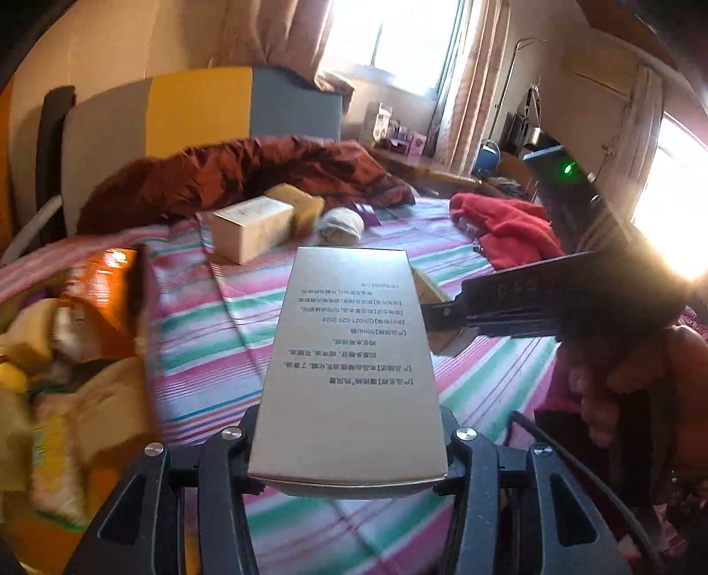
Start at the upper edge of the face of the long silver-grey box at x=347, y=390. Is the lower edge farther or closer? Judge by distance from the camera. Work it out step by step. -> Normal (right, down, forward): (0.05, -0.72, -0.69)
Result: Closer.
